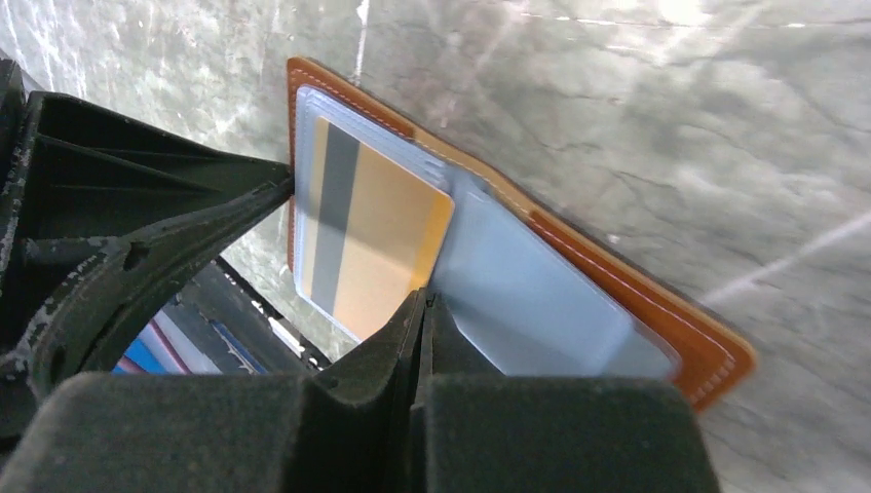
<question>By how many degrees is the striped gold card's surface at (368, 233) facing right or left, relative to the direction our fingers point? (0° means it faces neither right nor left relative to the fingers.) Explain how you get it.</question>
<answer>Normal (right, down, forward): [-0.58, 0.39, -0.72]
Fingers: [0.02, -0.77, 0.64]
Result: left by 36 degrees</answer>
